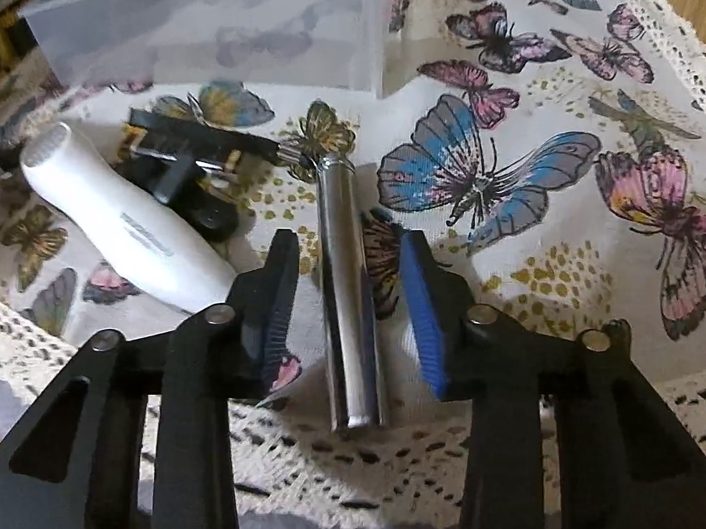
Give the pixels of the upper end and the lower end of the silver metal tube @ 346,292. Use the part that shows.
332,153 and 361,428

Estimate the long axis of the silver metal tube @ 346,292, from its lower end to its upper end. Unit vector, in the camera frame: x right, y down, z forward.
x=-0.10, y=-0.88, z=0.47

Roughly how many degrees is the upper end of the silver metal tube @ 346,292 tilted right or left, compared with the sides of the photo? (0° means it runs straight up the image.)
6° left

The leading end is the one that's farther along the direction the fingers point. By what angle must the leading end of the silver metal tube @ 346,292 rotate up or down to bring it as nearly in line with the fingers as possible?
turn it 30° down

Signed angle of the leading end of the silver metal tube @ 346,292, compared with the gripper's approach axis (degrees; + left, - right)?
6

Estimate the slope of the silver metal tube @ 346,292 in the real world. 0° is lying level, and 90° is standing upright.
2°

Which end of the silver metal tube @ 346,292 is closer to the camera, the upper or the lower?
lower

